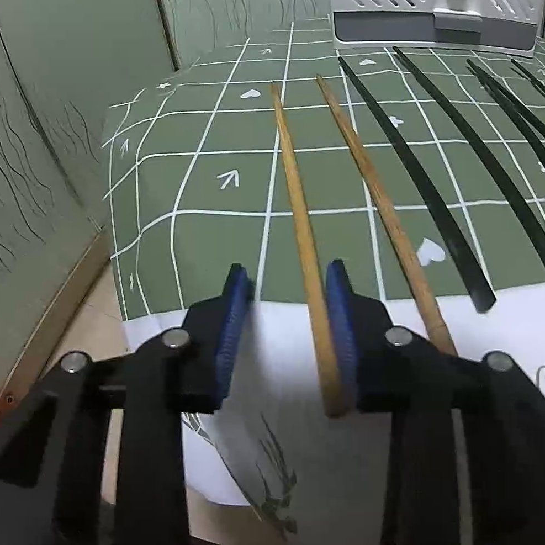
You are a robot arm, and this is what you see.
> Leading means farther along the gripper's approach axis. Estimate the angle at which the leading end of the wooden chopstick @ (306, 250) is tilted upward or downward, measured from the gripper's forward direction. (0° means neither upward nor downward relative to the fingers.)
27 degrees upward
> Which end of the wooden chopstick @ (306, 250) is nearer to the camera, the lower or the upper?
the lower end
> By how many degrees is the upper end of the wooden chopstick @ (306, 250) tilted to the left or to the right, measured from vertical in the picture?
11 degrees to the left
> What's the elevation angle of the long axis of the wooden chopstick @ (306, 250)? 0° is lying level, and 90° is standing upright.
1 degree
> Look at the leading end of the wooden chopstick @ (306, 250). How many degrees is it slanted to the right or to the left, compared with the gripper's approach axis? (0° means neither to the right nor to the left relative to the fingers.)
6 degrees to the left
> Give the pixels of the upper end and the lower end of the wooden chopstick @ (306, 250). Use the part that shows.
(274, 83) and (336, 416)
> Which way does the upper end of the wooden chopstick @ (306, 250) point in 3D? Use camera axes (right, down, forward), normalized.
x=-0.08, y=-0.82, z=0.57
